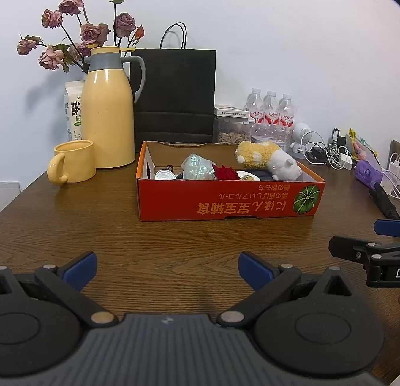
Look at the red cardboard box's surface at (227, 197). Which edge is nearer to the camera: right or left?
left
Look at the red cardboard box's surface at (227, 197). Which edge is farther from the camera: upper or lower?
lower
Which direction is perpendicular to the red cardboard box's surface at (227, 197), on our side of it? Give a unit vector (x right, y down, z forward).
(0.18, 0.50, -0.85)
